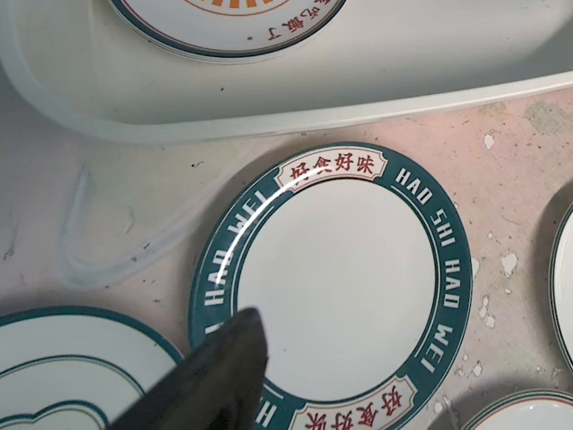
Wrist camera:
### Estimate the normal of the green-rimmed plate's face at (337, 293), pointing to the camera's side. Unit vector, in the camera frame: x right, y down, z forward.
[-0.05, -0.12, -0.99]

